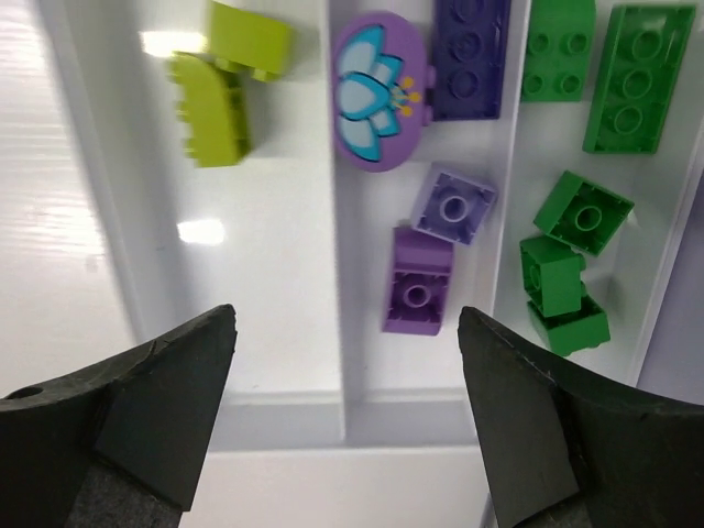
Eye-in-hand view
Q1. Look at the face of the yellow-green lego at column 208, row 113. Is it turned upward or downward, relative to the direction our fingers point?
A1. Upward.

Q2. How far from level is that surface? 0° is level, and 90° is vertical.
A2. 2°.

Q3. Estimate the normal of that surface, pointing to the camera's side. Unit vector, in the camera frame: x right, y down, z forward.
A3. x=-0.05, y=0.42, z=-0.91

